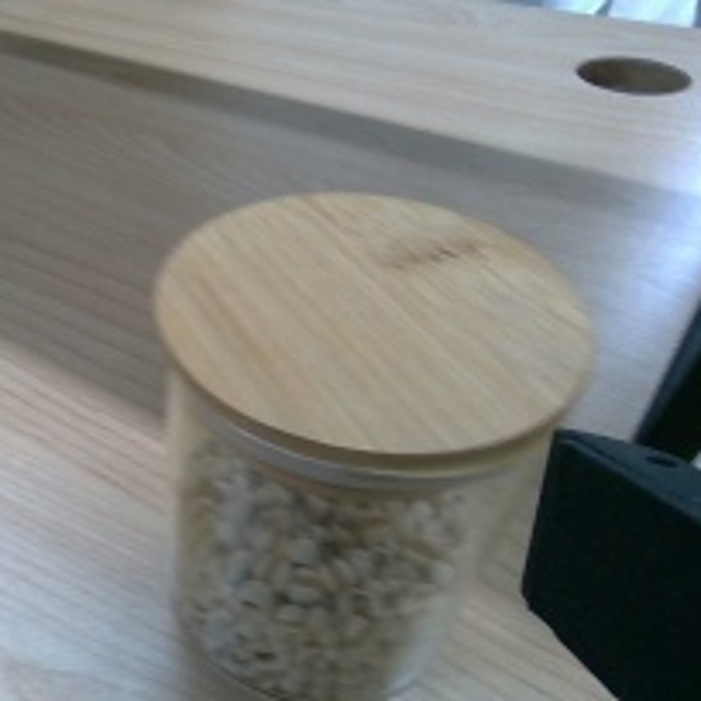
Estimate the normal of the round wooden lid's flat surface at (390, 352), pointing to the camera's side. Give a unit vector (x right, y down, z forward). [0.17, -0.72, -0.67]
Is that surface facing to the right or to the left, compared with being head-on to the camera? to the right
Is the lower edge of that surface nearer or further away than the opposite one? nearer
